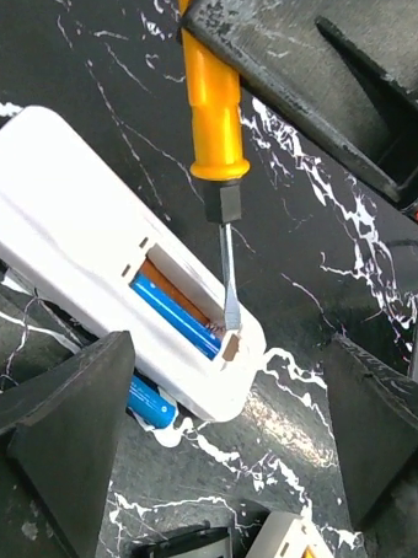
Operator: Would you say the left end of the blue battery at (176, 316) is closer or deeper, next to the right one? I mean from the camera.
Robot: closer
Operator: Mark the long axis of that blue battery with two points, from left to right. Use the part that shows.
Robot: (133, 279) and (218, 351)
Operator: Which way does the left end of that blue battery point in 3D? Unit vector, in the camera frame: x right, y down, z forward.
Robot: (-0.67, -0.63, -0.39)
